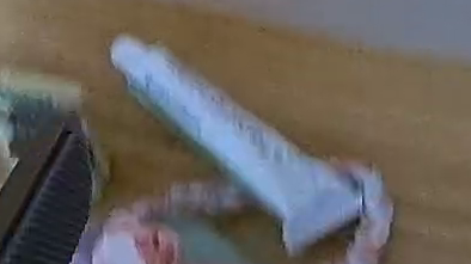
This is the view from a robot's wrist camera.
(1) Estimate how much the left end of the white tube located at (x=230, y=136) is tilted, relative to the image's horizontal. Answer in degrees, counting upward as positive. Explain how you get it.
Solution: Ends: left (x=115, y=39); right (x=348, y=230)
Result: 39
